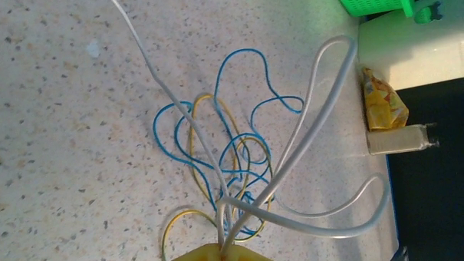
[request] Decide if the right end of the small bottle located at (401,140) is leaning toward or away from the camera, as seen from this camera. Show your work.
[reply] Ends: right (437,134); left (368,145)
Axis, left to right (right, down, forward): [0.77, -0.21, -0.61]
Result: toward
